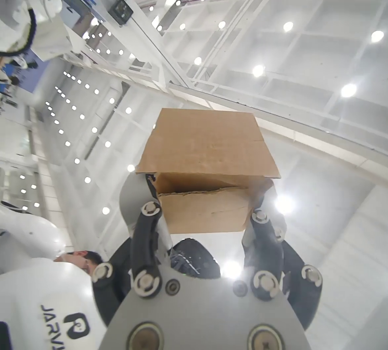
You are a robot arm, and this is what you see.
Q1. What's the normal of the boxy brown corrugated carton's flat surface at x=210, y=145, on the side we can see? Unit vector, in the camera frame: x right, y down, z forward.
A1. [-0.02, -0.65, -0.76]

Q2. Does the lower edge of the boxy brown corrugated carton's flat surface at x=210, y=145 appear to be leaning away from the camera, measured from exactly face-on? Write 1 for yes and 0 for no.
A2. 0

